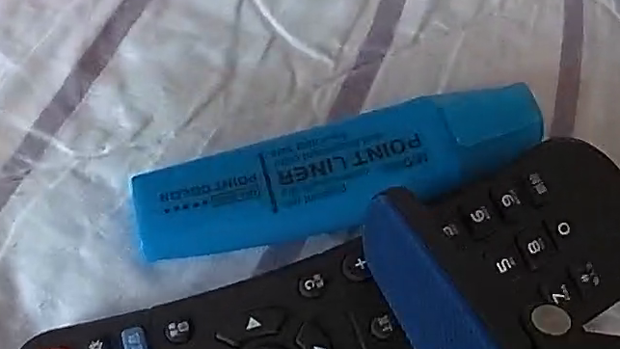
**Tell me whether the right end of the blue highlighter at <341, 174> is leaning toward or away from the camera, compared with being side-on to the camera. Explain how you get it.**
Ends: right <539, 106>; left <135, 224>
Axis, left to right (right, down, forward): (0.95, -0.25, 0.18)
Result: Away from the camera.

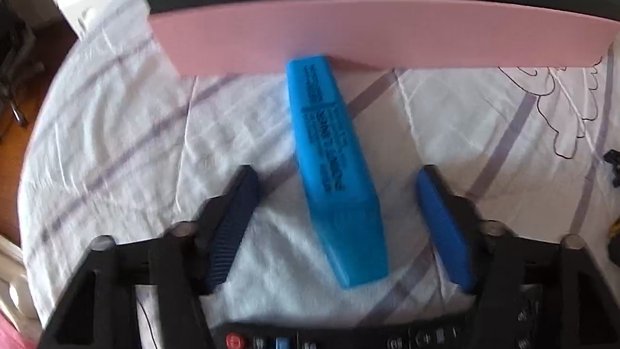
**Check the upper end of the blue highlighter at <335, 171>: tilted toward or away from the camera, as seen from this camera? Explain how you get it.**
Ends: upper <304, 57>; lower <367, 283>
Axis, lower to upper (right, down, forward): (-0.21, -0.92, 0.33)
Result: Away from the camera.

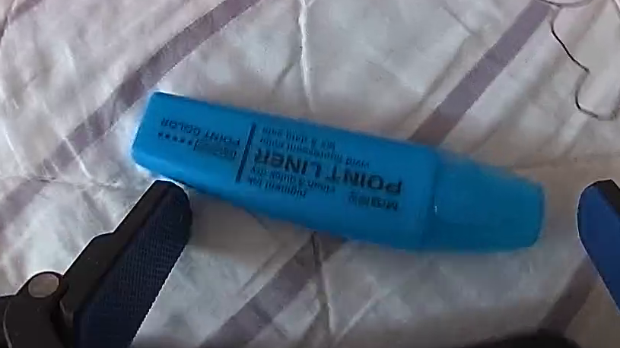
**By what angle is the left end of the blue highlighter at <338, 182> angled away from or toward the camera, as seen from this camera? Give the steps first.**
Ends: left <138, 125>; right <543, 220>
Axis, right to left (right, down, forward): (-0.96, -0.23, 0.12)
Result: 4° away from the camera.

